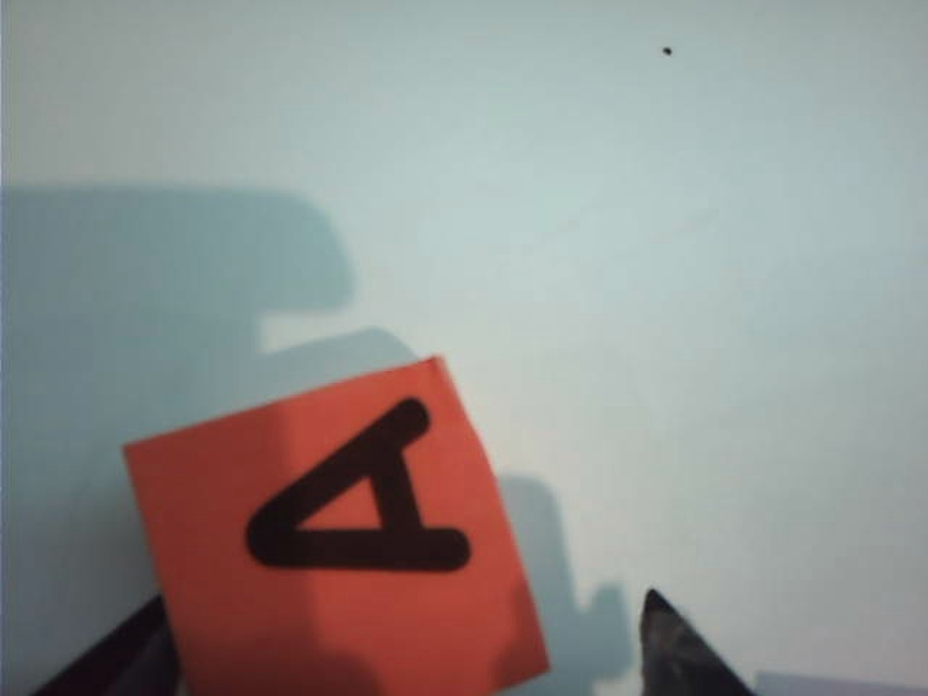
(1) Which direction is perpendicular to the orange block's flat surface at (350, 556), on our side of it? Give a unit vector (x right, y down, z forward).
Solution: x=0.12, y=-0.13, z=-0.98
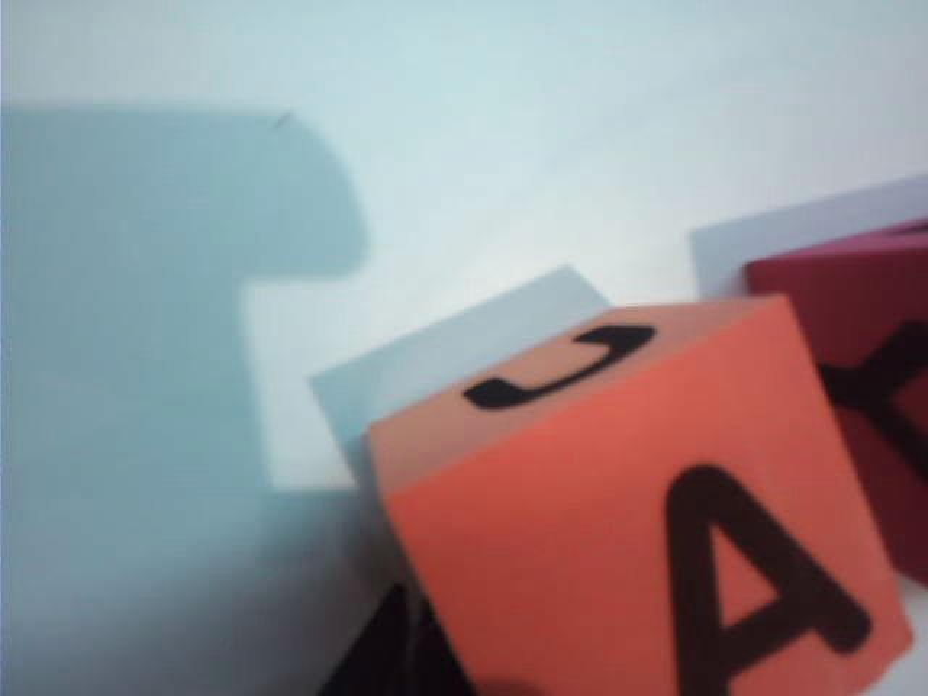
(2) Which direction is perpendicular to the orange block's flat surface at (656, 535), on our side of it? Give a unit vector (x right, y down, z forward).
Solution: x=0.16, y=0.01, z=-0.99
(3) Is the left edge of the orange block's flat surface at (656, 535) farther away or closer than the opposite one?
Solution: closer
